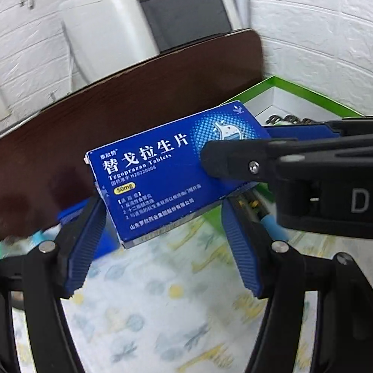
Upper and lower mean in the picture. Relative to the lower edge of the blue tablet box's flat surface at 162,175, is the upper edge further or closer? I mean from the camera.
further
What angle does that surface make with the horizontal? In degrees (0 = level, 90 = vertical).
23°
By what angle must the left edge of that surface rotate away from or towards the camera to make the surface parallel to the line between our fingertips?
turn it away from the camera by 5°
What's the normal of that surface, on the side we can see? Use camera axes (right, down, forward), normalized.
(0.17, -0.39, -0.90)
